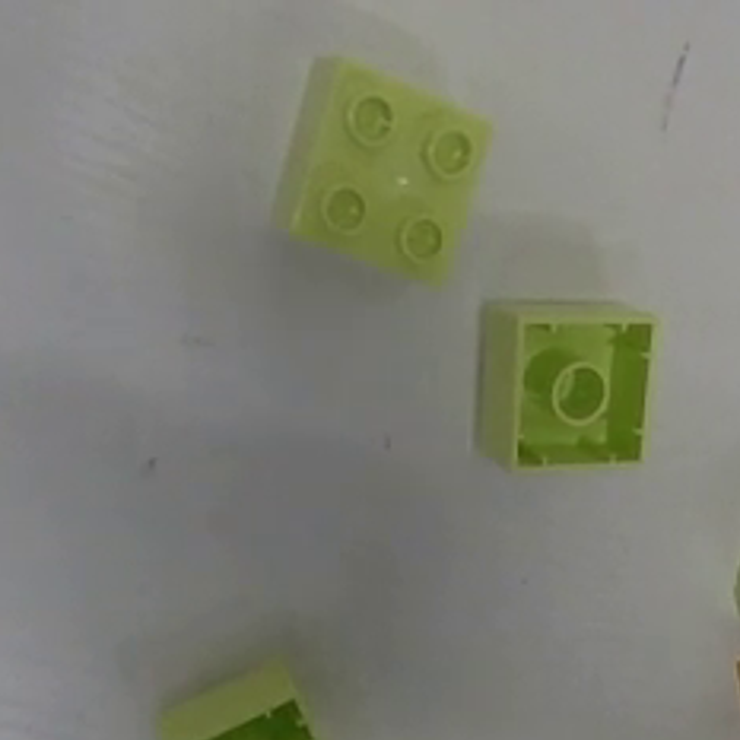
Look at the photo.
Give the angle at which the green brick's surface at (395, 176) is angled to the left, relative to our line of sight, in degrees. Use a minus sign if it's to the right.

-18

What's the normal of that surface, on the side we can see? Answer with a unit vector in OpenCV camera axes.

[0.30, 0.19, -0.94]

